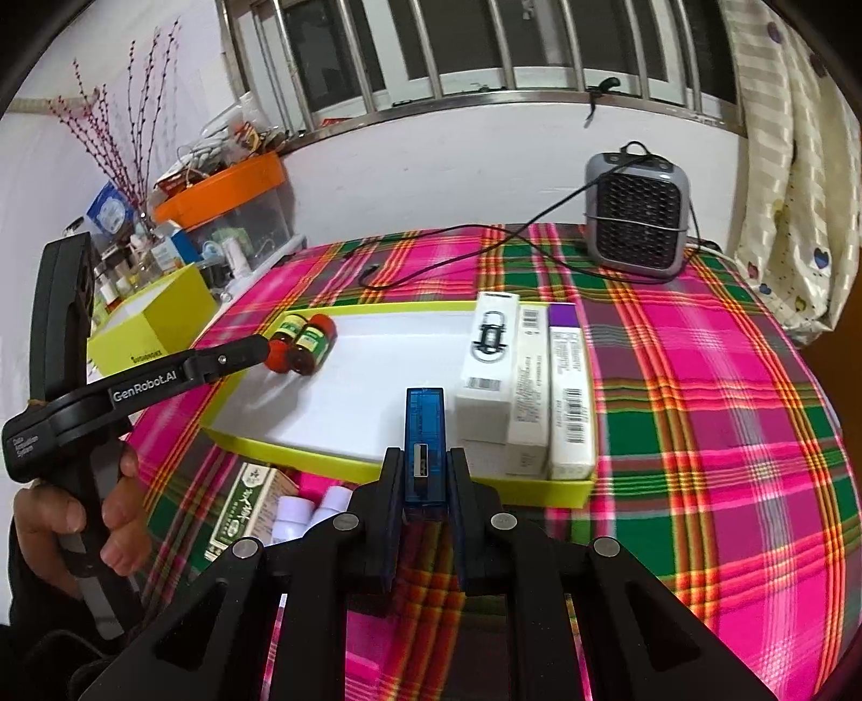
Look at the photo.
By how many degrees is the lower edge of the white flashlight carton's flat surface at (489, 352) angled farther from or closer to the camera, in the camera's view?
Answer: closer to the camera by 48 deg
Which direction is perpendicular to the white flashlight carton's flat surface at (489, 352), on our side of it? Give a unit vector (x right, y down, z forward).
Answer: x=-0.09, y=-0.75, z=-0.65
